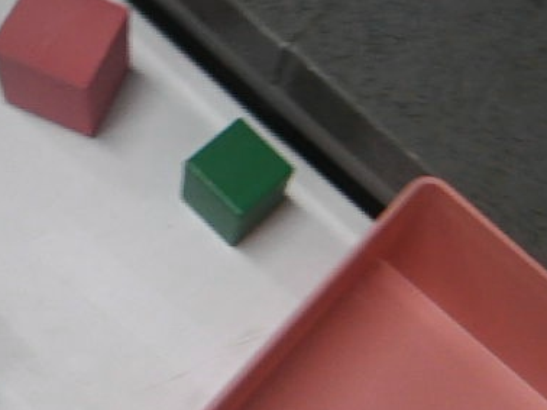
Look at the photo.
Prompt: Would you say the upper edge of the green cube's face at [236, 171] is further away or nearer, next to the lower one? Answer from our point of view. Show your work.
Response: Normal (right, down, forward): [0.15, -0.37, -0.92]
Result: further away

